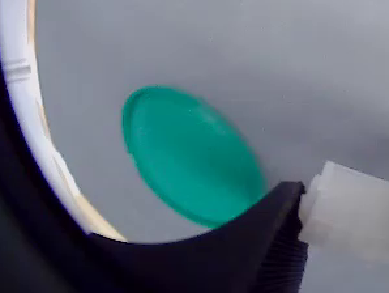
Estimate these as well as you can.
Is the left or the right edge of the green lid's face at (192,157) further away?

the left edge

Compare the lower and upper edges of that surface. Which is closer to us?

the upper edge

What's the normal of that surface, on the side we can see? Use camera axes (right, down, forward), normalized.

x=-0.50, y=0.40, z=-0.77

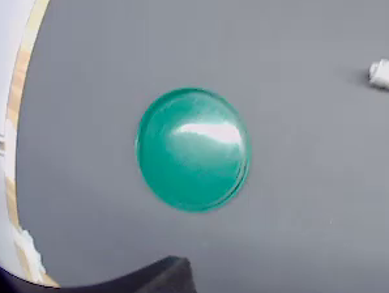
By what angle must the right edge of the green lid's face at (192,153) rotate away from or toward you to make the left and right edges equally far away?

turn it 14° away from me

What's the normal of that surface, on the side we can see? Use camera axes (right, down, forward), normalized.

x=-0.23, y=-0.07, z=-0.97

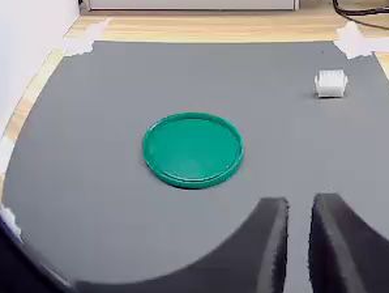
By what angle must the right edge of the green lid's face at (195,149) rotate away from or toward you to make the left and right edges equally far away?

turn it 11° away from me

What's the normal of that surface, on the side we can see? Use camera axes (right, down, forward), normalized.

x=-0.13, y=-0.70, z=-0.70

